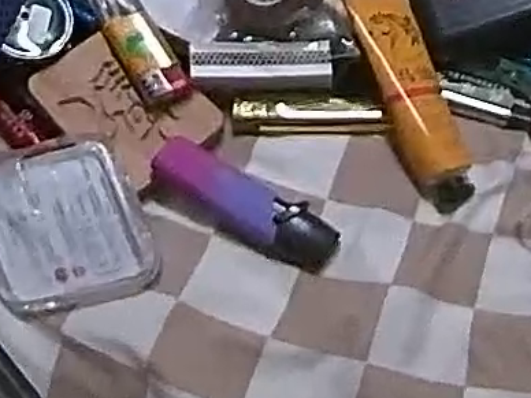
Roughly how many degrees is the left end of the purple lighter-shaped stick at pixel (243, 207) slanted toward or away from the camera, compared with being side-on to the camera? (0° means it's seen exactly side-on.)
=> 10° away
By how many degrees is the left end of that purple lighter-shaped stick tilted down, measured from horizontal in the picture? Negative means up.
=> -27
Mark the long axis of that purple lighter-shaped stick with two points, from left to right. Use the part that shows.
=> (152, 158) and (337, 252)
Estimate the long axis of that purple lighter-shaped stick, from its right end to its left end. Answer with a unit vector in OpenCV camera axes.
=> [-0.87, -0.46, 0.16]
